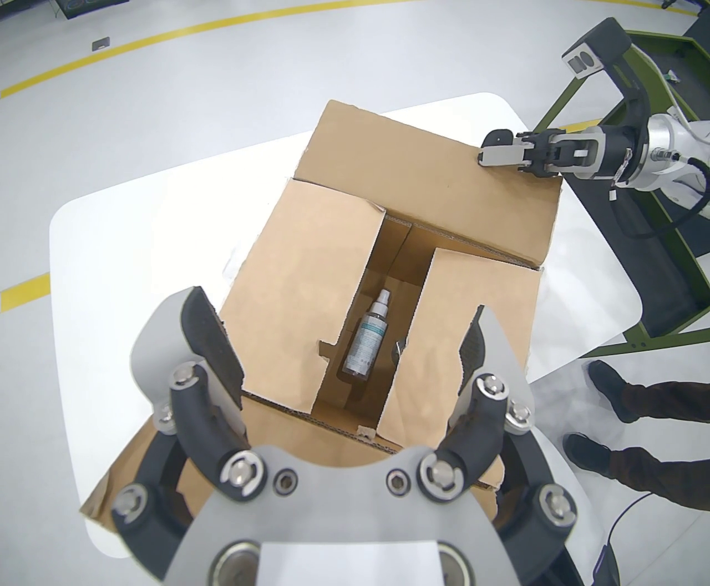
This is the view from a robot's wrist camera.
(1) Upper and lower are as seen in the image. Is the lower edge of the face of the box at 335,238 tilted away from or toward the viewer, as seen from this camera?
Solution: toward the viewer
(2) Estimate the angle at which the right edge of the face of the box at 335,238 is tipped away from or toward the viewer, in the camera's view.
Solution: away from the viewer by 1 degree
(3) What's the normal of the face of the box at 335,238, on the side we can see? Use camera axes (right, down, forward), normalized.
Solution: [0.08, -0.28, -0.96]
